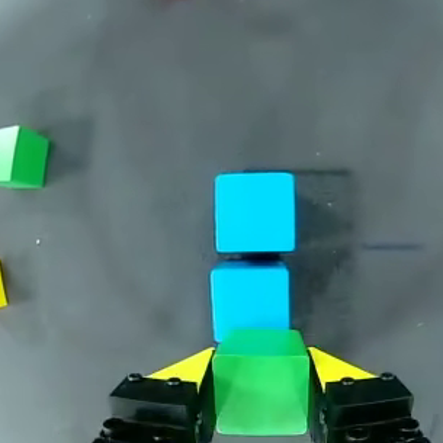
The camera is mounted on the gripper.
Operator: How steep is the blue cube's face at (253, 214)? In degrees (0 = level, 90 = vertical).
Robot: 2 degrees
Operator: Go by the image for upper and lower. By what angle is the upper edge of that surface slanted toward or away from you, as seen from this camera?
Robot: 2 degrees away
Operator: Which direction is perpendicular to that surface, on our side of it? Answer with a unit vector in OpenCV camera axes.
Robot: [-0.16, -0.01, -0.99]
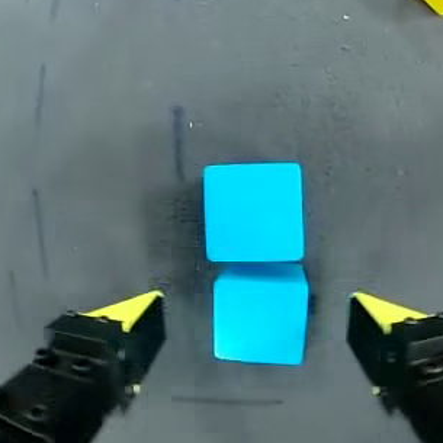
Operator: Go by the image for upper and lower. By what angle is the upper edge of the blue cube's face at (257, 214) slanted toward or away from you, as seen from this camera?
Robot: 3 degrees toward
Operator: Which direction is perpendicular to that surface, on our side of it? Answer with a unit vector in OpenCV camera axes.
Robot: [-0.20, 0.08, -0.98]
